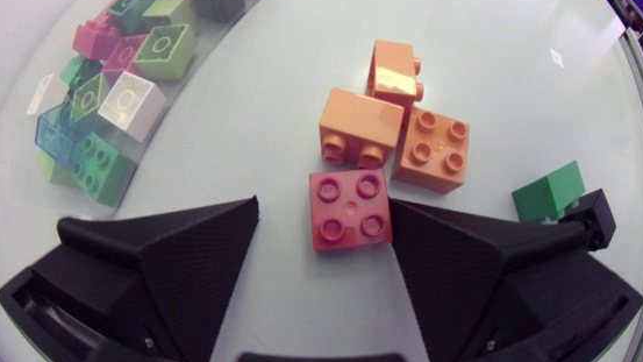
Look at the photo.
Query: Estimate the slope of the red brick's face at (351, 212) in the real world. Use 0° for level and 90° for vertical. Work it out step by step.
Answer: Normal (right, down, forward): x=0.00, y=-0.22, z=-0.97
Up: x=-0.02, y=-0.25, z=-0.97
Result: 2 degrees.
